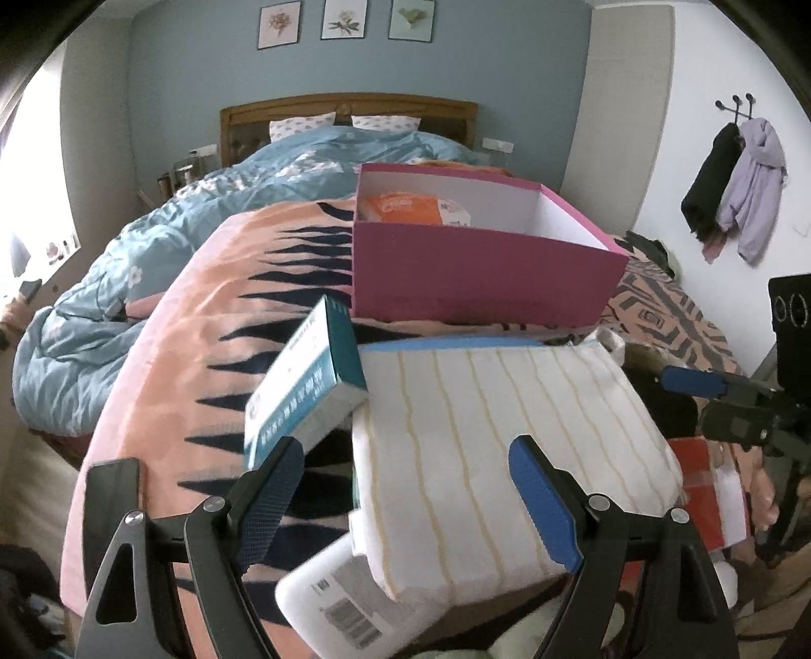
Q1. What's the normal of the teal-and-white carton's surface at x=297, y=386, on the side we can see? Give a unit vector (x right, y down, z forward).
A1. (-0.67, -0.40, -0.62)

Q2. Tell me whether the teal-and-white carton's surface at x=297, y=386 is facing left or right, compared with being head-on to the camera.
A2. left

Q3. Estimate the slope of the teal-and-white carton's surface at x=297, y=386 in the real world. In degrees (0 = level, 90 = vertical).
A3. 49 degrees

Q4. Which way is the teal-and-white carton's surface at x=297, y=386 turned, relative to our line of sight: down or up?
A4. up

